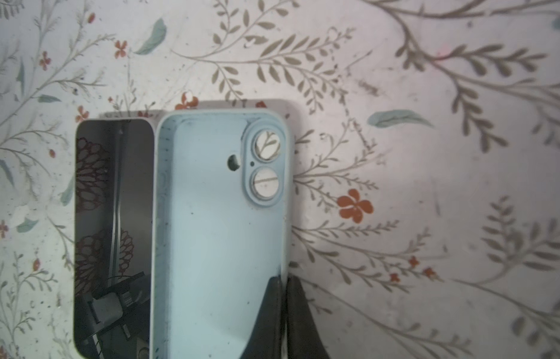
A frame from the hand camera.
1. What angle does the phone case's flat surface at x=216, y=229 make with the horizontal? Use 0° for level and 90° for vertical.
2 deg.
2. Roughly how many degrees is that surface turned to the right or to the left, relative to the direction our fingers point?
17 deg to the left.
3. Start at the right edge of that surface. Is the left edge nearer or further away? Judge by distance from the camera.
Further away.
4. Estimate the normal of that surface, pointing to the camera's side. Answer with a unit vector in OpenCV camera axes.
[-0.29, 0.01, -0.96]
